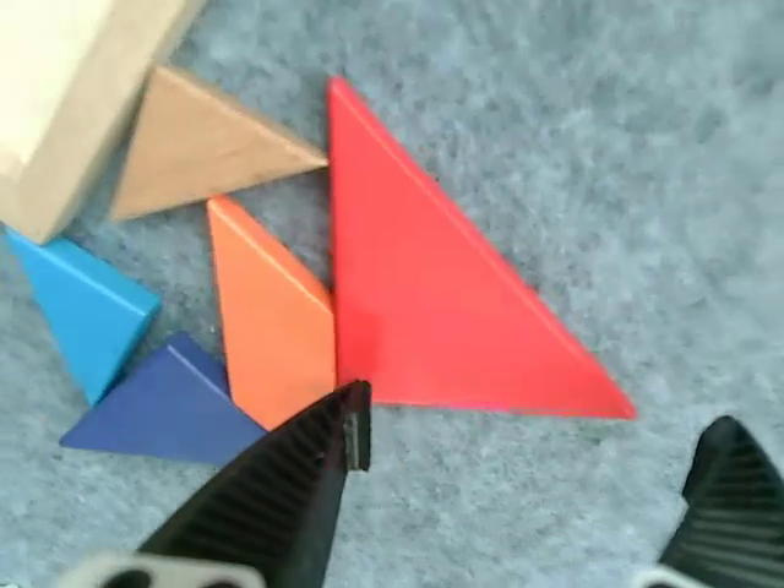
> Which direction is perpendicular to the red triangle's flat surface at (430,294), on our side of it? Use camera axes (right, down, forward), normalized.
(-0.08, 0.43, -0.90)
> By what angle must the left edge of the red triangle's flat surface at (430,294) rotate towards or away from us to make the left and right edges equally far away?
Turn it 1 degree towards us.
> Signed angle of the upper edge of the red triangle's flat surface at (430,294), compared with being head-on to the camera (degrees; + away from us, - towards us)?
-25
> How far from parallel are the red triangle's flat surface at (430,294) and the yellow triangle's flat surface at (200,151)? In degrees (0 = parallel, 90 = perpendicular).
2 degrees.
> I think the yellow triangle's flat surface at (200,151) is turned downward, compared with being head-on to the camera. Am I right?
Yes.
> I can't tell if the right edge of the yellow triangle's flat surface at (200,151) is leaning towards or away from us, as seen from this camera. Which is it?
Towards.
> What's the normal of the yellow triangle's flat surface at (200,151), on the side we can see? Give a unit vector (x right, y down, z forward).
(-0.09, 0.46, -0.89)
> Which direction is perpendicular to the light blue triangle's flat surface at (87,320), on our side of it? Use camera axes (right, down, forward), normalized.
(-0.10, 0.41, -0.91)
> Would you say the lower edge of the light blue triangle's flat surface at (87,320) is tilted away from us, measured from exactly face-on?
Yes.
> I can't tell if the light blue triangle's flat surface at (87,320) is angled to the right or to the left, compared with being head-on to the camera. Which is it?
Left.
